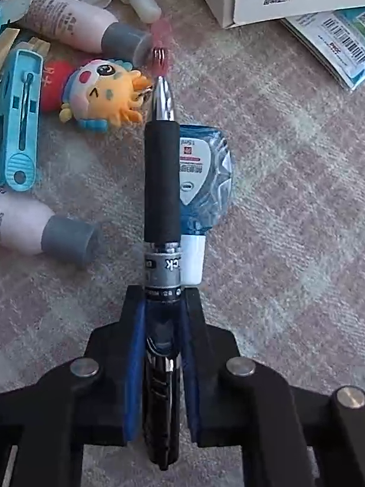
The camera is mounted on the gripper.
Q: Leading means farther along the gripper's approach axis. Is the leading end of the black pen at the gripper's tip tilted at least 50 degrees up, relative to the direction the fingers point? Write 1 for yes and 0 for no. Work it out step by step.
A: Ends: upper (161, 76); lower (161, 469)
Axis, lower to upper (right, down, forward): [0.00, -1.00, -0.07]
Fingers: [-0.06, -0.36, 0.93]
Result: 1
